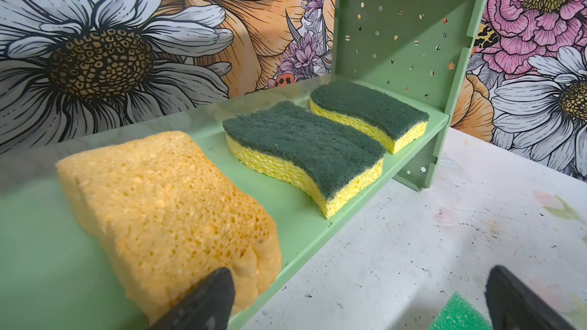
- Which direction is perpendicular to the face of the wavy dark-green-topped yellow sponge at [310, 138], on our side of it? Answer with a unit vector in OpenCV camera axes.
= [0.03, -0.83, -0.56]
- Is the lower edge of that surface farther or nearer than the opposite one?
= Nearer.
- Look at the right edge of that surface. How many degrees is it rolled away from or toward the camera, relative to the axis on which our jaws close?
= Away from the camera by 9°.
